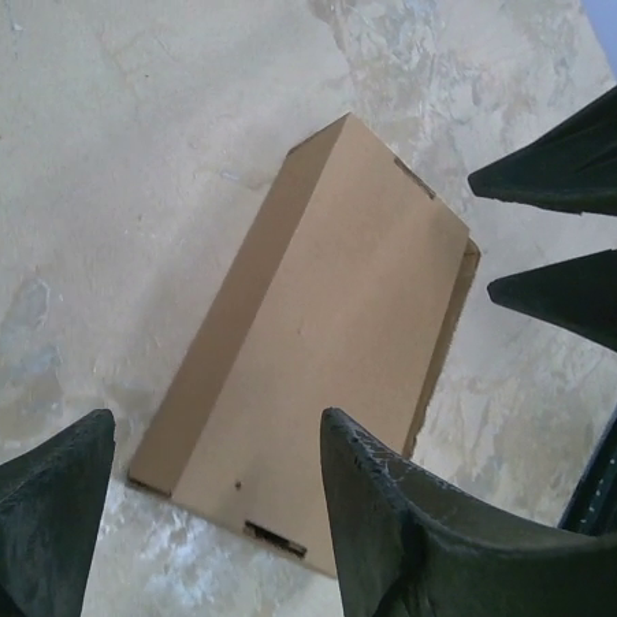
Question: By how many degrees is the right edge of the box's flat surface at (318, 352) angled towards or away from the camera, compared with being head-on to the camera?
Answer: 38 degrees away

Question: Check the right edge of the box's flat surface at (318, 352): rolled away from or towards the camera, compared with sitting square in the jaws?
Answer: away

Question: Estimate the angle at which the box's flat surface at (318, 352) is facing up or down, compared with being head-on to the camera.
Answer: 6 degrees up

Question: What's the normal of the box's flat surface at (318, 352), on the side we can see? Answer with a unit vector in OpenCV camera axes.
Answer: (0.60, -0.15, -0.79)

